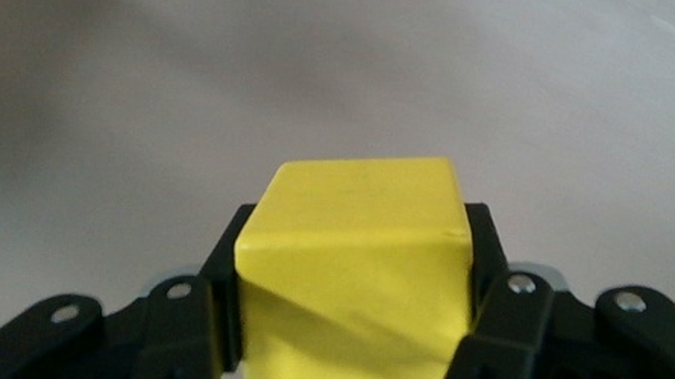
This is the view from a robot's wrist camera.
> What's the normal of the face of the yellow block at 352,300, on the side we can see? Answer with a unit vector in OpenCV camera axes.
x=-0.08, y=0.33, z=-0.94
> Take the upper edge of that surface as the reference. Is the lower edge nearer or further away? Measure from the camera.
further away
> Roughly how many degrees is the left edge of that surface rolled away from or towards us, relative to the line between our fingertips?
towards by 1 deg
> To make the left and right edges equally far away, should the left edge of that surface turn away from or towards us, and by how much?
turn it towards us by 3 deg
